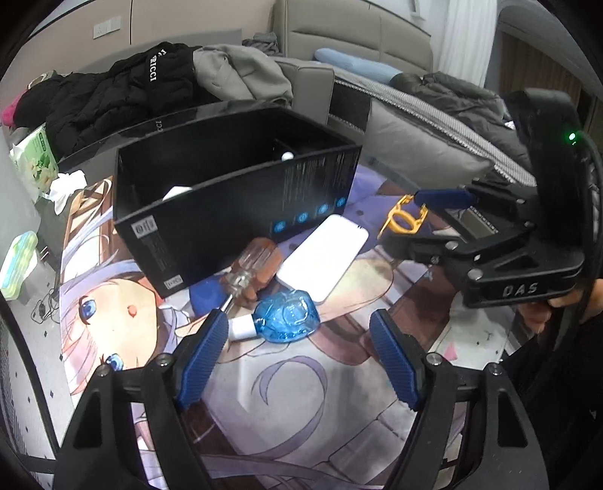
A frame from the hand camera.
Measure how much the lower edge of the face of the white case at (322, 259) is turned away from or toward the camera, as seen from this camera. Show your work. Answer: Normal (right, down, forward): (0.12, -0.64, -0.76)
Result: 37° toward
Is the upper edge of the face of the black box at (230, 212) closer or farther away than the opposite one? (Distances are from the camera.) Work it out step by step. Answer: Normal (right, down, forward): (0.60, 0.64, -0.49)
Result: closer
